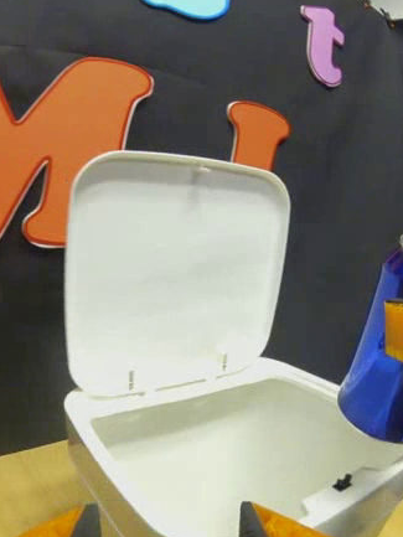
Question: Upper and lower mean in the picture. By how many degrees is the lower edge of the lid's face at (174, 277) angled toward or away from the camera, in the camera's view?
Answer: away from the camera by 13 degrees

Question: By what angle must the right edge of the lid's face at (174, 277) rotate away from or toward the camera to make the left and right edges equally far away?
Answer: turn it toward the camera by 30 degrees

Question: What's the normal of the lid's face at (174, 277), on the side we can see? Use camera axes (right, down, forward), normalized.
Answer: x=0.55, y=0.17, z=-0.82

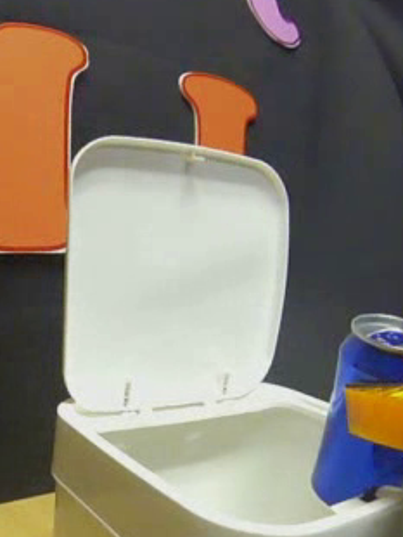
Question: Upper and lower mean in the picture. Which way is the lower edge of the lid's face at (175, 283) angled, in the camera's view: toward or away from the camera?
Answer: away from the camera

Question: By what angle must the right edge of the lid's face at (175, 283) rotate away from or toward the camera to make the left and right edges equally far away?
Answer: turn it toward the camera by 37 degrees

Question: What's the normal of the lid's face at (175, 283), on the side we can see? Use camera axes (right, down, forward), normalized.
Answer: x=0.63, y=0.10, z=-0.77

